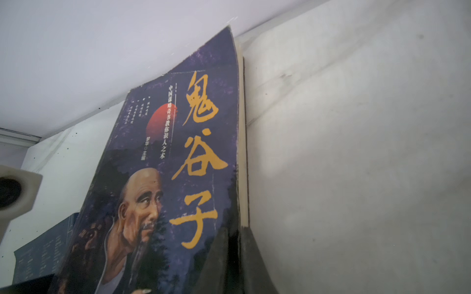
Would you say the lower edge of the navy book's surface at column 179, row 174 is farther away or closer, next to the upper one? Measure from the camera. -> closer
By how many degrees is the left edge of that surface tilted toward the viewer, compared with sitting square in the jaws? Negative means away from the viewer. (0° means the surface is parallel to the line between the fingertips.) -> -25
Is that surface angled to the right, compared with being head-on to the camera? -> no
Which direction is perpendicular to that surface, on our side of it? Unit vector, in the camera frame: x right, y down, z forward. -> [-0.41, -0.32, -0.86]
